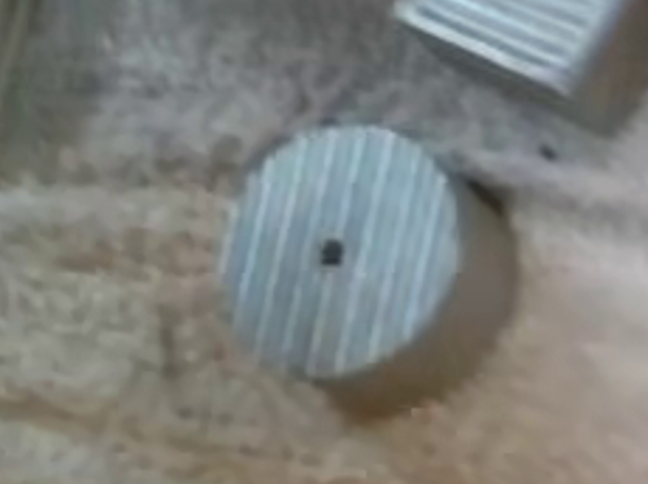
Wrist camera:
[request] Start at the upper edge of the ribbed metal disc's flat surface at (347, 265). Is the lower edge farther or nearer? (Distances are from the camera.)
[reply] nearer
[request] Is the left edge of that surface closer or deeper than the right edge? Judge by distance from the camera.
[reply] deeper
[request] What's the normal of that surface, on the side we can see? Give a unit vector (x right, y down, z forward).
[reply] (-0.47, -0.27, -0.84)
